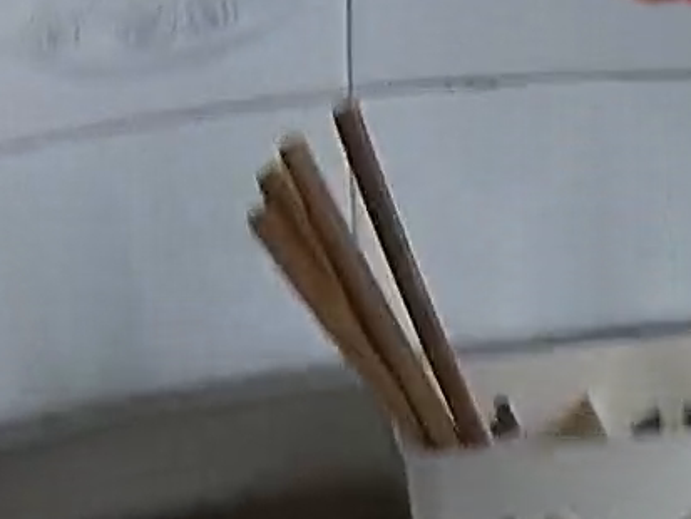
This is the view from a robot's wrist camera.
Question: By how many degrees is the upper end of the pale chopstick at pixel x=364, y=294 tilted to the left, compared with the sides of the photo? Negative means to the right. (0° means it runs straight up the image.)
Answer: 29

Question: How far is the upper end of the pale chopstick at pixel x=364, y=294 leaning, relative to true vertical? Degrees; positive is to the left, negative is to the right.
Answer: 21

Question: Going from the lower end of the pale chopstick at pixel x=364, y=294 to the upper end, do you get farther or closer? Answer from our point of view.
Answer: closer

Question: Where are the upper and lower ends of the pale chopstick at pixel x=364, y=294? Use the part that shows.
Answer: x=284, y=138 and x=452, y=447

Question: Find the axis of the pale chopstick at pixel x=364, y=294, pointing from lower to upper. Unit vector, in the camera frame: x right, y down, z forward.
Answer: (-0.45, -0.79, -0.42)

